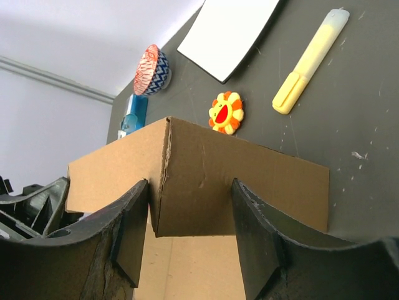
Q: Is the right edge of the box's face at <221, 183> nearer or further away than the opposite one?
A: further away
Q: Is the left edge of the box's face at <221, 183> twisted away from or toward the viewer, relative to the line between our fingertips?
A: toward the viewer
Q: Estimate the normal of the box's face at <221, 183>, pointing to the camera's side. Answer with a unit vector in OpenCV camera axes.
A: x=0.60, y=-0.08, z=-0.80
